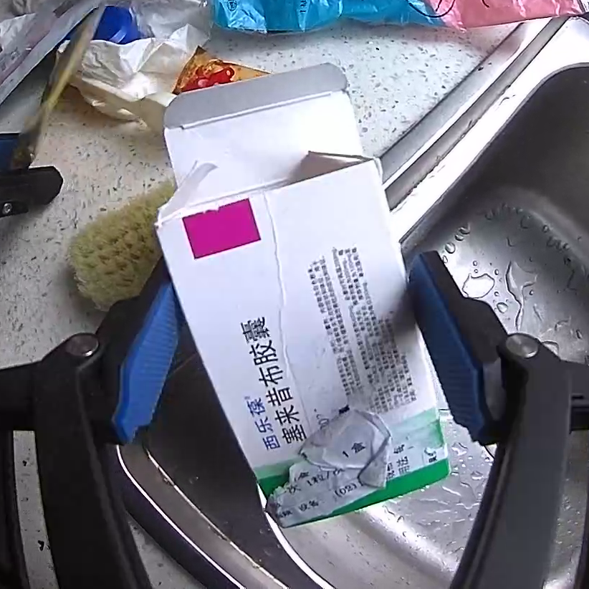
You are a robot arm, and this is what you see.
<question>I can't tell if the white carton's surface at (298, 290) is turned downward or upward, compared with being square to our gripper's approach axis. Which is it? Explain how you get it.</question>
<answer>Normal (right, down, forward): (0.13, 0.30, -0.94)
Fingers: (0.01, -0.56, 0.83)
Result: up</answer>
